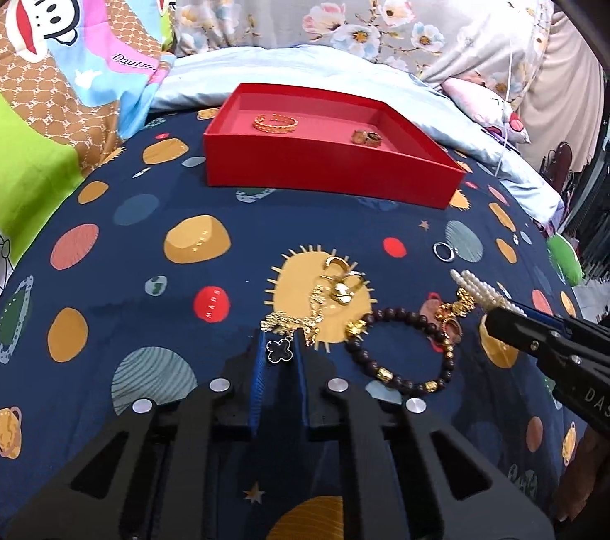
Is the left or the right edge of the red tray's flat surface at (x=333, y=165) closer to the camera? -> The left edge
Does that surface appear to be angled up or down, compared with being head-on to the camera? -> Down
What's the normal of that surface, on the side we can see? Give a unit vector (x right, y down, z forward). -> [0.07, 0.79, -0.61]
